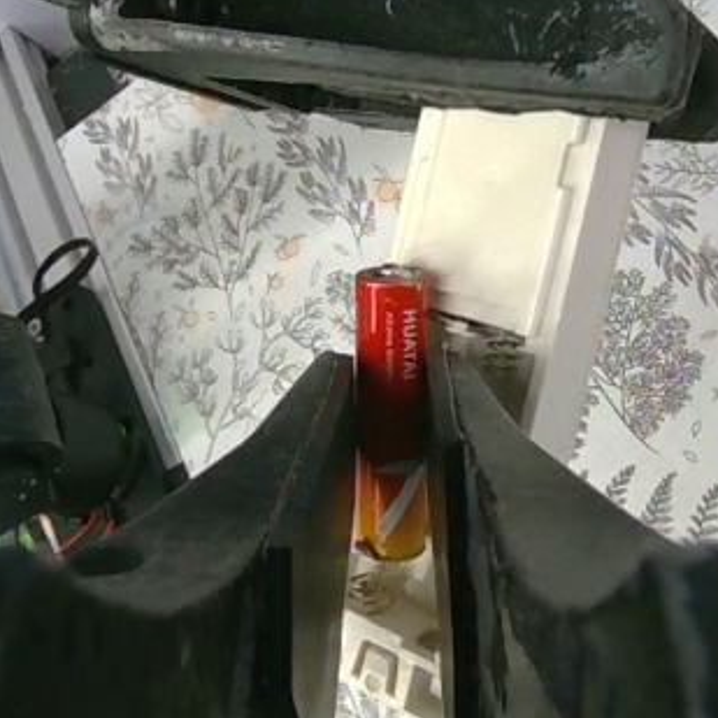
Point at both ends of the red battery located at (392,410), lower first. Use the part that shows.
(392,561) and (392,266)
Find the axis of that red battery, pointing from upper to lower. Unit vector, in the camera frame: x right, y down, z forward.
x=0.01, y=0.94, z=0.34
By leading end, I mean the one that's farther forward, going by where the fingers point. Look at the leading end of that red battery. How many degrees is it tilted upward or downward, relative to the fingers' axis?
up by 54 degrees
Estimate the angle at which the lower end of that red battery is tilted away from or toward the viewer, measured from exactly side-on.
away by 23 degrees
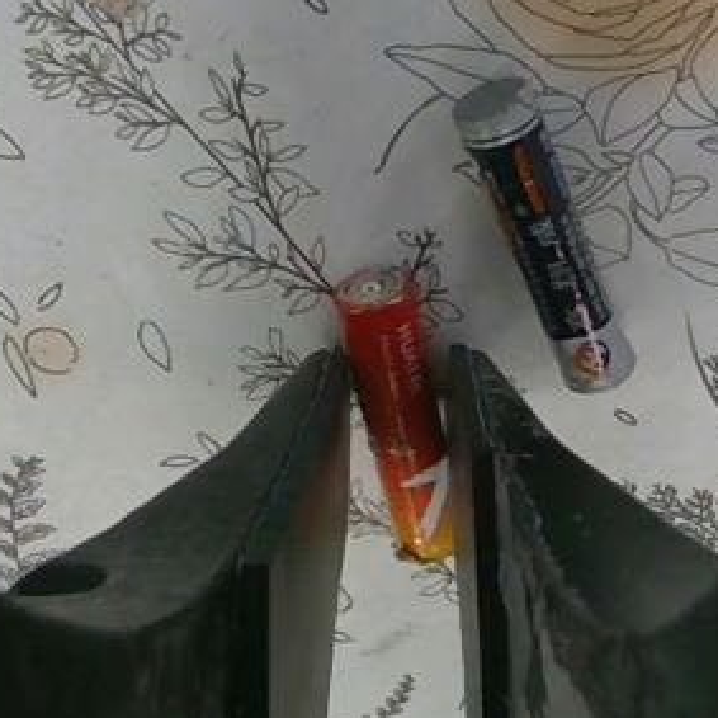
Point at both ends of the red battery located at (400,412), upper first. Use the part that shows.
(371,268) and (430,561)
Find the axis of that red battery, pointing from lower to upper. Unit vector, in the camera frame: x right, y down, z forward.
x=-0.19, y=-0.86, z=-0.47
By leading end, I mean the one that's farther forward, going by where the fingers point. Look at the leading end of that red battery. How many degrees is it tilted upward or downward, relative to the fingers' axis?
up by 63 degrees
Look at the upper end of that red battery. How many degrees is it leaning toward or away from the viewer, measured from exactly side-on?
toward by 32 degrees
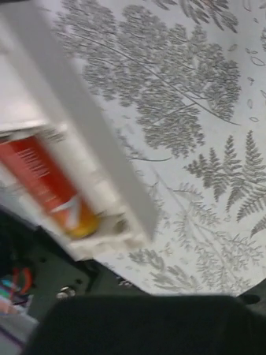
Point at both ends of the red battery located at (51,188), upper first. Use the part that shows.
(6,136) and (89,235)
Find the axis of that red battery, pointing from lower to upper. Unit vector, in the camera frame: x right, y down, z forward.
x=-0.39, y=-0.78, z=-0.49
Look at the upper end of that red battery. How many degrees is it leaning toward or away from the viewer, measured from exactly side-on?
toward by 27 degrees
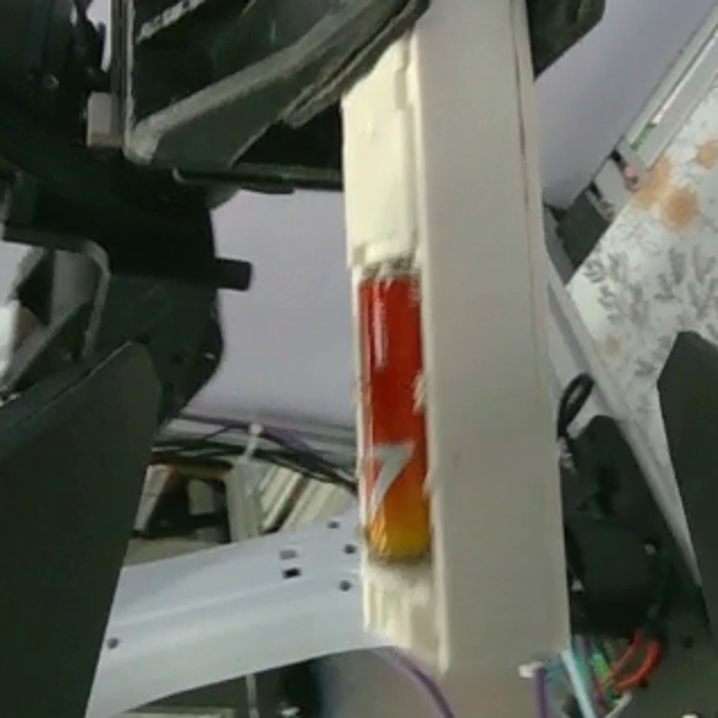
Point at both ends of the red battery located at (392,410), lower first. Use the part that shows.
(400,562) and (385,265)
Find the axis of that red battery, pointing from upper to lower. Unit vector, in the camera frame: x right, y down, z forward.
x=0.05, y=1.00, z=-0.07
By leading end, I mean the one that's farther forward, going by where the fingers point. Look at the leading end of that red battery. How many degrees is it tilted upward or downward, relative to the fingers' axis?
up by 29 degrees
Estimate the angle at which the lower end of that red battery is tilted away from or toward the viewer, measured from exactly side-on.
toward by 1 degree
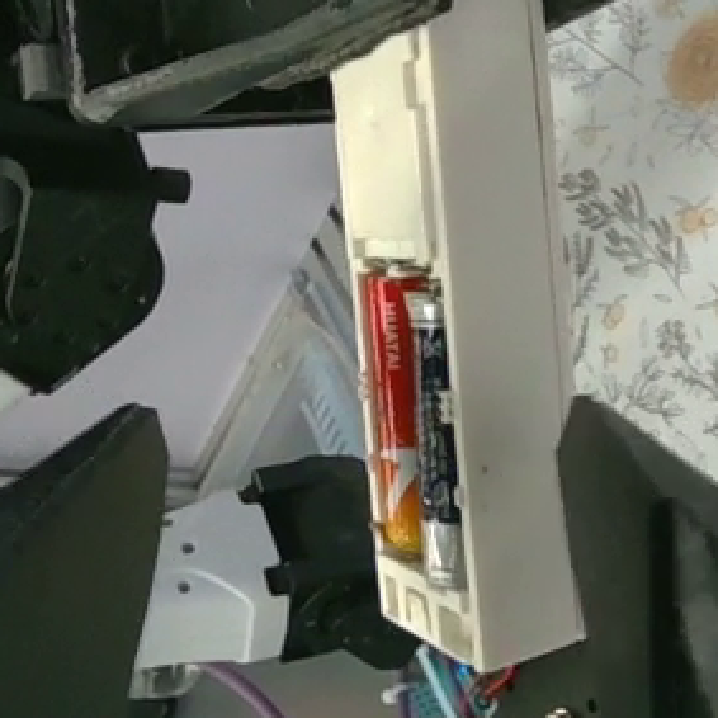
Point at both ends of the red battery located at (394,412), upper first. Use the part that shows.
(388,270) and (400,557)
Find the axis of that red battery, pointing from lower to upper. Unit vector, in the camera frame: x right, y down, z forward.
x=-0.04, y=-0.99, z=-0.16
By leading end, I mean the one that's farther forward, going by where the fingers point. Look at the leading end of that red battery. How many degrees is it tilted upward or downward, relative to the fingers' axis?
up by 45 degrees
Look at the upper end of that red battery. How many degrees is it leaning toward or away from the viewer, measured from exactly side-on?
toward by 12 degrees
